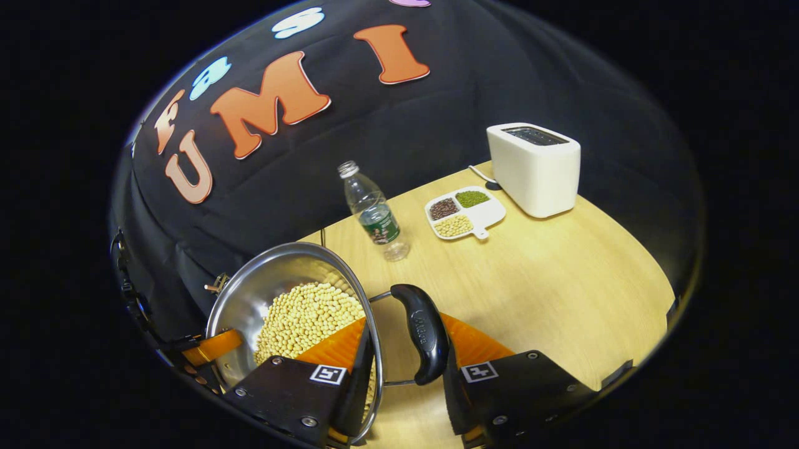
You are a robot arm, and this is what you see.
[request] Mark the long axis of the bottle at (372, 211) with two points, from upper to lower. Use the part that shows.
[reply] (343, 163) and (401, 259)
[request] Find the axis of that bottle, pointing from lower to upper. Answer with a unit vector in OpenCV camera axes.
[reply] x=-0.36, y=-0.78, z=-0.52
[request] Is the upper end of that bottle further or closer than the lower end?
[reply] Closer
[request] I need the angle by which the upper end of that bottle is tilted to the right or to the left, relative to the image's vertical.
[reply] 31° left
